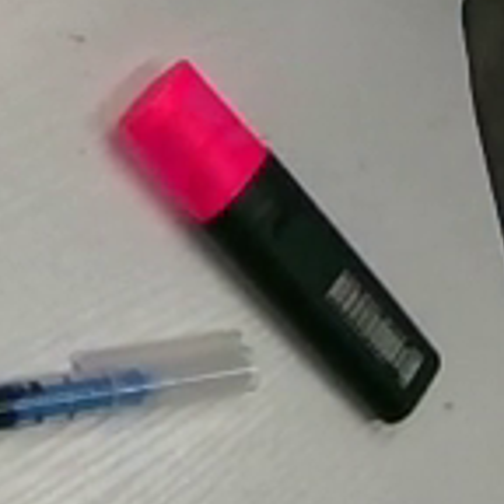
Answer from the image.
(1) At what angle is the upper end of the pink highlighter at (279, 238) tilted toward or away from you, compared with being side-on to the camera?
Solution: 20 degrees toward
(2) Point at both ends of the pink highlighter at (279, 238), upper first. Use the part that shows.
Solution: (146, 89) and (423, 399)
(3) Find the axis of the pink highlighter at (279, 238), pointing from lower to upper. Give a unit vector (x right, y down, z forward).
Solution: x=-0.64, y=-0.69, z=-0.33
